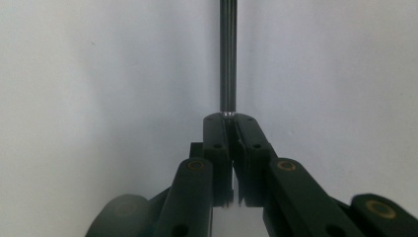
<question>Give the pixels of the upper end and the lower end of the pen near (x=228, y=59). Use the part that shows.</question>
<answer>(x=229, y=0) and (x=227, y=111)</answer>
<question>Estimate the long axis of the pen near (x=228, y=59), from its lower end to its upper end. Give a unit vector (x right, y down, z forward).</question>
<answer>[0.00, -0.99, -0.15]</answer>
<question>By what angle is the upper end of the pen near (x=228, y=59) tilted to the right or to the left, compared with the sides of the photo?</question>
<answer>1° right</answer>
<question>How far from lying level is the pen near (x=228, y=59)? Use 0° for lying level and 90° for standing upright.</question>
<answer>3°</answer>
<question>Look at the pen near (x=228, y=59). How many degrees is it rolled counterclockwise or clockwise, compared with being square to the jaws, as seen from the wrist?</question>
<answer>0°</answer>
